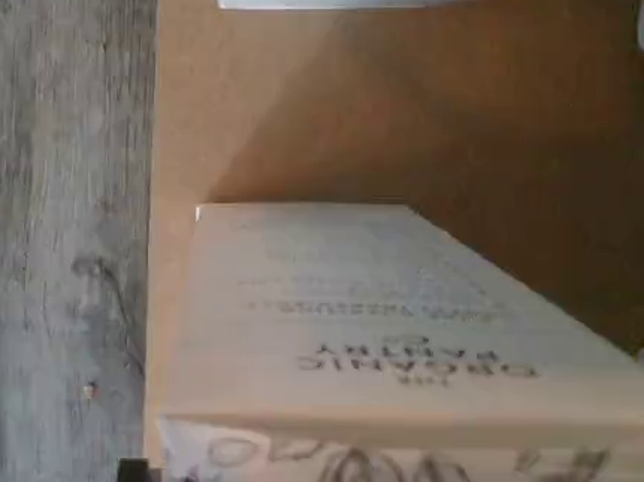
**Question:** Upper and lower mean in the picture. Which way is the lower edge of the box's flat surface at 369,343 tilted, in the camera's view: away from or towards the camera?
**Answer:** towards

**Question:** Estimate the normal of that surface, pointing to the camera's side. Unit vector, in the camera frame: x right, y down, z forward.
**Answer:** x=0.01, y=-0.98, z=-0.17

